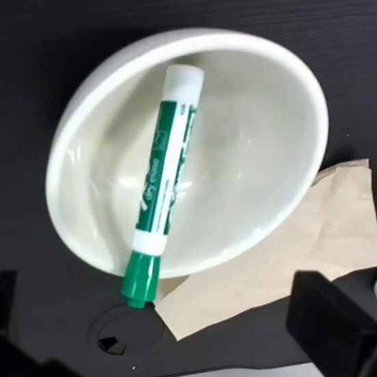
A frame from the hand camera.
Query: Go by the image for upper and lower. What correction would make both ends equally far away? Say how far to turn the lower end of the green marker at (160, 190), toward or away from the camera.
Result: Turn it 1° toward the camera
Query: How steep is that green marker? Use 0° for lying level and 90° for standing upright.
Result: 29°
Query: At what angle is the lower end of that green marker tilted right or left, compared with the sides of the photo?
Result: 13° left
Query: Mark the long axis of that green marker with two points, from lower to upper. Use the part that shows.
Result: (134, 307) and (188, 65)
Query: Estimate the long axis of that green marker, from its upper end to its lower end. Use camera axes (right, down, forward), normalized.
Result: x=-0.21, y=0.98, z=0.01
